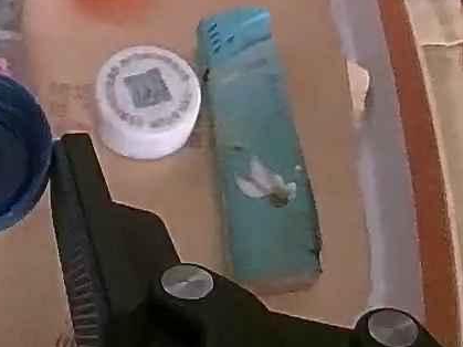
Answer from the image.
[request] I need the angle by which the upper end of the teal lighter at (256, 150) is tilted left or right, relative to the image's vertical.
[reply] 9° left
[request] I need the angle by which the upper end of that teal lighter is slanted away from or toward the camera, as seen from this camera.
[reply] 25° away
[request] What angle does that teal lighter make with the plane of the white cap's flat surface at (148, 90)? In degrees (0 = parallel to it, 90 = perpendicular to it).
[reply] 0°
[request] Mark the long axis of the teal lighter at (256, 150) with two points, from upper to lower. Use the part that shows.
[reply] (229, 9) and (275, 291)
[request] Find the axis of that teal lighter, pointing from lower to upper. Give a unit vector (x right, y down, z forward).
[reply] x=-0.15, y=-0.92, z=0.37
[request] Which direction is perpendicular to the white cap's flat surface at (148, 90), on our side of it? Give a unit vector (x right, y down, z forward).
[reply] x=0.19, y=-0.40, z=-0.90
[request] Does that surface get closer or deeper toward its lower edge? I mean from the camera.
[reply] closer
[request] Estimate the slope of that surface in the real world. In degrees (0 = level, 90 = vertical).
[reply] 4°
